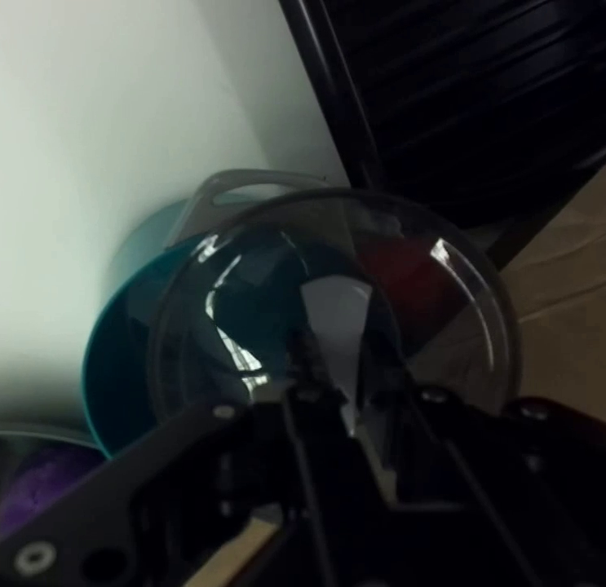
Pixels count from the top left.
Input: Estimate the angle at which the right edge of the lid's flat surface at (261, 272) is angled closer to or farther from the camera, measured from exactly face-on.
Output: 1 degree farther from the camera
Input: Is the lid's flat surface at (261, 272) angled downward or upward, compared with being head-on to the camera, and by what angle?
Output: 6 degrees downward
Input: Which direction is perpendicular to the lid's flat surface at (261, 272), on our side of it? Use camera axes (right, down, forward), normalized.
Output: (0.09, 0.14, -0.99)
